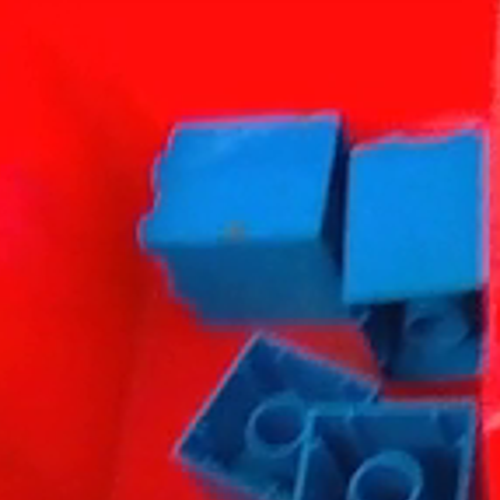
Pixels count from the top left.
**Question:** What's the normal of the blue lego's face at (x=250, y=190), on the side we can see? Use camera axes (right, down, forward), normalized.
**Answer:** [-0.36, -0.58, -0.73]

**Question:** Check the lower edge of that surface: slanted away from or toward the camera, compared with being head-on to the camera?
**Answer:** toward the camera

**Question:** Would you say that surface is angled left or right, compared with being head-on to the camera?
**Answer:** left

